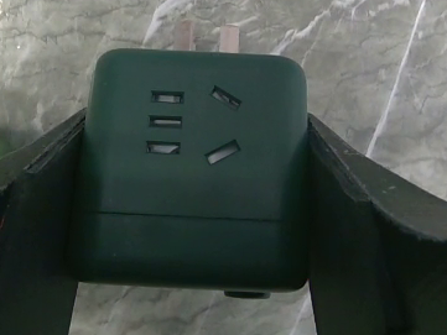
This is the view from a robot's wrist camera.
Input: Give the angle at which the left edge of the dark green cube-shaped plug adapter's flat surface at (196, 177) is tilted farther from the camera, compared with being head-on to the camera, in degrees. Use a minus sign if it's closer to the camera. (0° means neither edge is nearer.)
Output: -1
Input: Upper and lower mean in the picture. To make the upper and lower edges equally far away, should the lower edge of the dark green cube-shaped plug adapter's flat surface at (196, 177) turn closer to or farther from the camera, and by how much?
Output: turn it 6 degrees farther from the camera
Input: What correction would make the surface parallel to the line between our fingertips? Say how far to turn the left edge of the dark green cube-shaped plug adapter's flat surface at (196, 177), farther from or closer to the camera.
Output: turn it 4 degrees farther from the camera
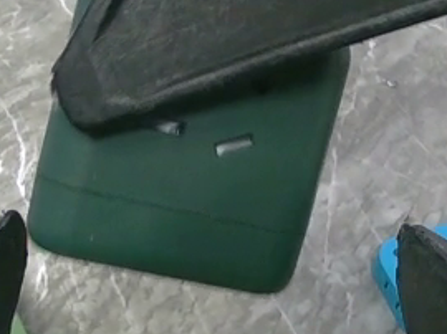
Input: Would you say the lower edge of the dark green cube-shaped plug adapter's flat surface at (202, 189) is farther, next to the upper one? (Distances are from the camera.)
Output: yep
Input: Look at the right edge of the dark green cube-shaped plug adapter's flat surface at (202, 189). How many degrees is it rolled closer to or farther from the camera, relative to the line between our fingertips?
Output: 8 degrees farther from the camera
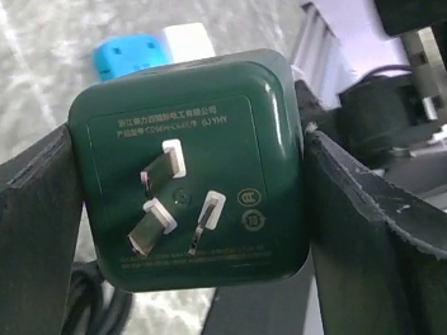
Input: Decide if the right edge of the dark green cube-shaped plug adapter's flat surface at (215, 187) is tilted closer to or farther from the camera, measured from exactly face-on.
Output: closer to the camera
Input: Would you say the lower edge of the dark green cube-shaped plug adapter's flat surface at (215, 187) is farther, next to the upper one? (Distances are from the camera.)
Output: yep
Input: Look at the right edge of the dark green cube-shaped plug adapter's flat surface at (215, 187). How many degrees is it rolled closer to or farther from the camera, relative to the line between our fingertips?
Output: 7 degrees closer to the camera
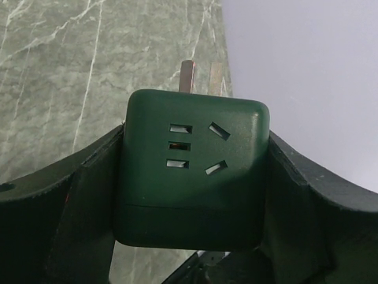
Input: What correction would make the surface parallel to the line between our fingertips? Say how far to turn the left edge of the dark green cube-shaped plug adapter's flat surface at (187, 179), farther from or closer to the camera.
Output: turn it 7 degrees farther from the camera
